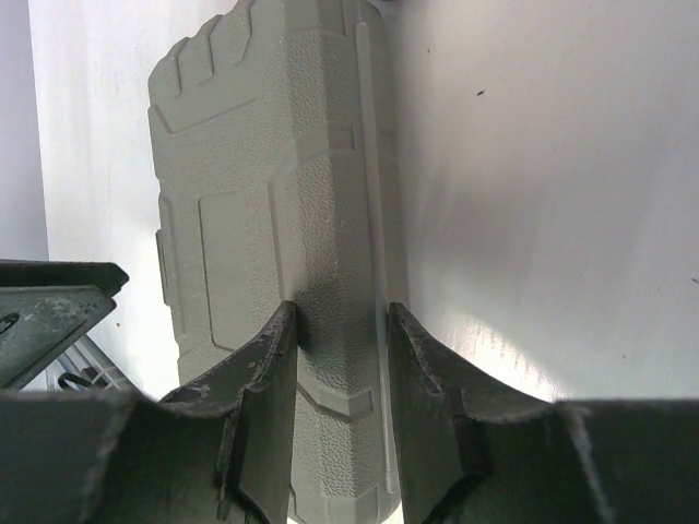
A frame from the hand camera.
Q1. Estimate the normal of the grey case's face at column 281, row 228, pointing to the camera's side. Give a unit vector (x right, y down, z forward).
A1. [-0.68, 0.13, -0.72]

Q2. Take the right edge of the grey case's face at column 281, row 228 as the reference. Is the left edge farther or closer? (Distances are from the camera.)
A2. farther

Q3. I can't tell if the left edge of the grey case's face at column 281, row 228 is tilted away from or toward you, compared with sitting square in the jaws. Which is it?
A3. away

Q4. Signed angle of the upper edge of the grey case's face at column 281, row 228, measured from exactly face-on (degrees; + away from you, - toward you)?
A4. -7

